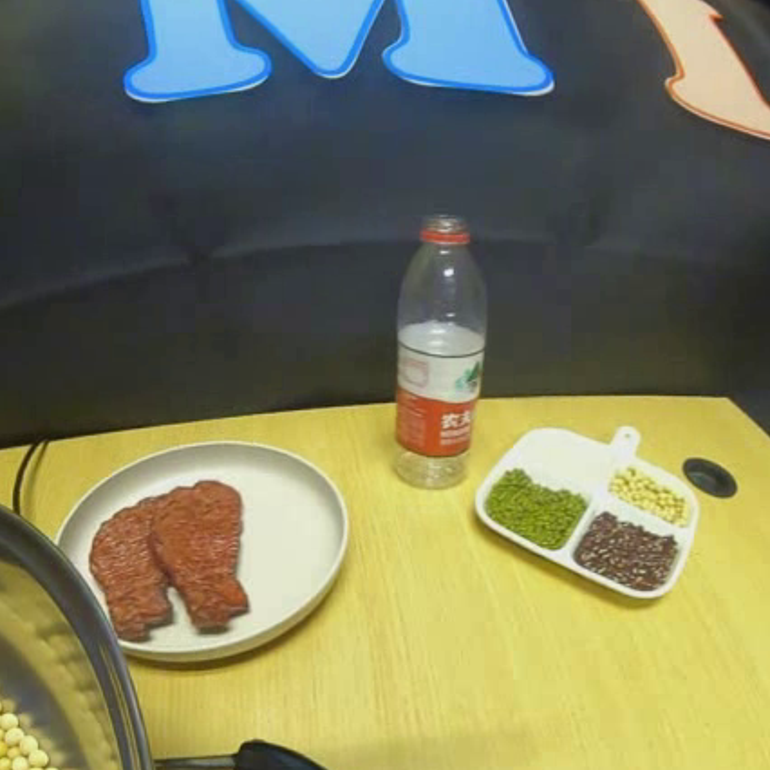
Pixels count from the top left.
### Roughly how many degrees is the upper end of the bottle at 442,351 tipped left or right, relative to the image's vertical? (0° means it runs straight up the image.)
4 deg right

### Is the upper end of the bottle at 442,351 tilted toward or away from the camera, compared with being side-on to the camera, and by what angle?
14 deg toward

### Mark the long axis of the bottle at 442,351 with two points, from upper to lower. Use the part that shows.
446,215 and 428,487

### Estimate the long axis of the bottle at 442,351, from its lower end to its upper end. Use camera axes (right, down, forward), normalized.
x=0.05, y=-0.95, z=-0.30

